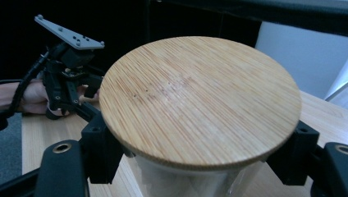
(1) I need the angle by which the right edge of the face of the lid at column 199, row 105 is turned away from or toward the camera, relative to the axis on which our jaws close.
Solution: toward by 1 degree
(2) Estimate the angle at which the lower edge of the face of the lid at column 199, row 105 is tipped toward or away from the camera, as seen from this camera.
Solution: toward by 45 degrees
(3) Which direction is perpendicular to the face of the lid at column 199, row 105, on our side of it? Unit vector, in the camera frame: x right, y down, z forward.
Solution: (-0.01, -0.73, -0.68)
